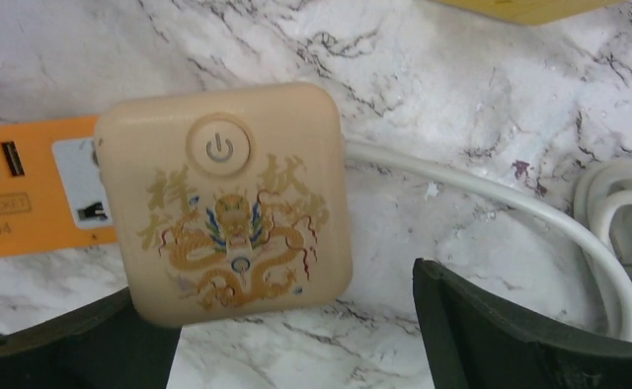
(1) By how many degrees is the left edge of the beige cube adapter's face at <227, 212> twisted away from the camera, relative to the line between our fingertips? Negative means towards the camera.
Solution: -8
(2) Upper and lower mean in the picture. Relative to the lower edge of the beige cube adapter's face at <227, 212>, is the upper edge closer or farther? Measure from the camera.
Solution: closer
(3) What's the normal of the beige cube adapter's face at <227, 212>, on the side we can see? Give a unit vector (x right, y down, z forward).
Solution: x=0.12, y=0.21, z=-0.97
